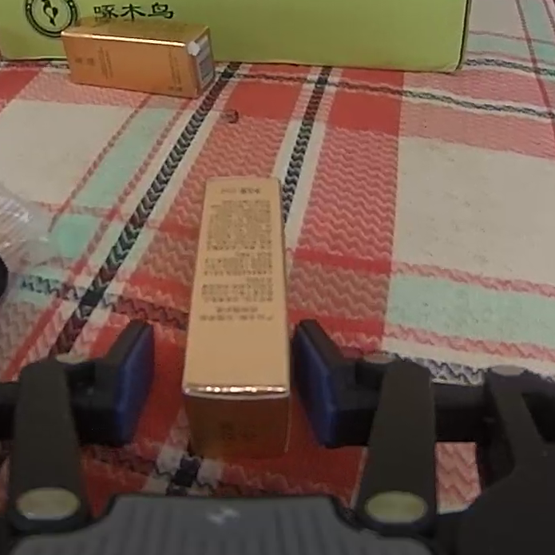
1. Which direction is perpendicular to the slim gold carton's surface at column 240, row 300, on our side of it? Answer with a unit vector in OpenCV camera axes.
x=0.01, y=-0.70, z=-0.71
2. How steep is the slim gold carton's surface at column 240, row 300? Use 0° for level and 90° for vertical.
1°
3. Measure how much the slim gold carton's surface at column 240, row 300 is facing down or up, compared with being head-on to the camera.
Up by 43°
